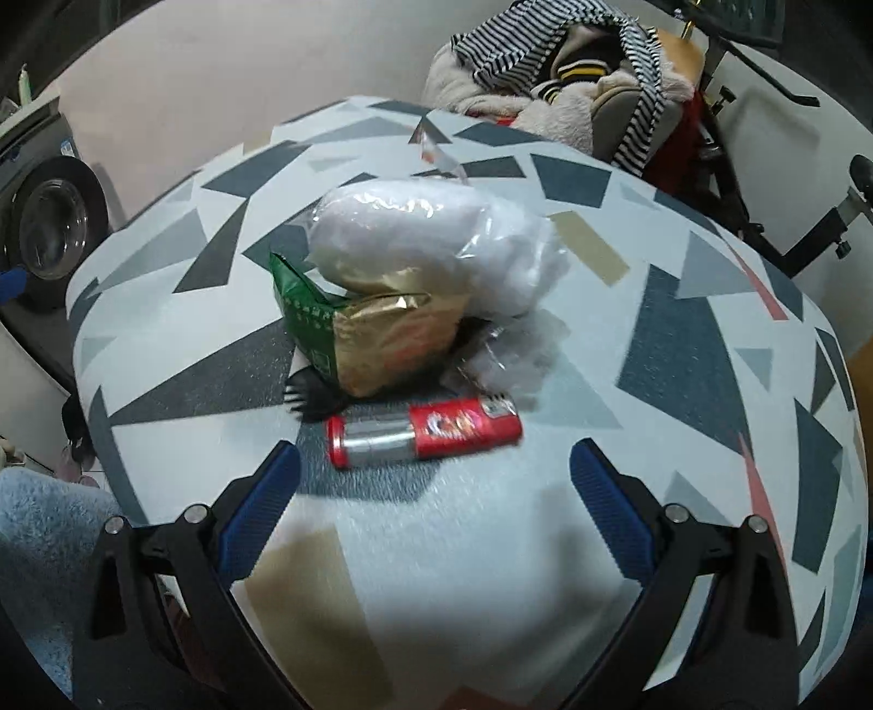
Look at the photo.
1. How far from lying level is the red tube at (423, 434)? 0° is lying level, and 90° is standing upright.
2°
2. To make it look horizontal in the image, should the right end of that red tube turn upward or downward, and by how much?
Turn it down by 9°
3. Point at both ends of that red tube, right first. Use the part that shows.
(521, 416) and (326, 448)
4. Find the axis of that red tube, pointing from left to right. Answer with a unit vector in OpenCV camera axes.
x=0.98, y=-0.15, z=0.09
